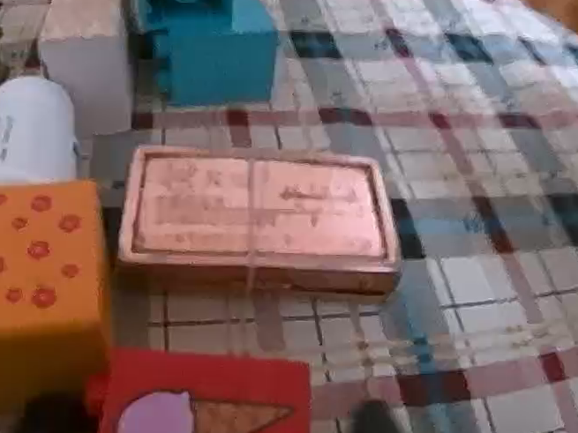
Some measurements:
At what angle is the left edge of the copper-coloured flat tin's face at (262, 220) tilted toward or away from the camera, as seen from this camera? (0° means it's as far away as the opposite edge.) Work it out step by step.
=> Normal (right, down, forward): [0.13, -0.60, -0.79]
Result: 6 deg toward the camera
